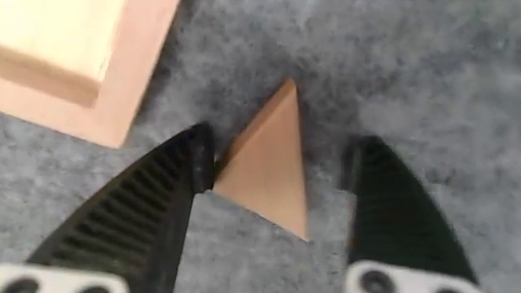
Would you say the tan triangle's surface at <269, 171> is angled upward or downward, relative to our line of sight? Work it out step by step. Normal (right, down, forward): (-0.06, 0.54, -0.84)
Result: down
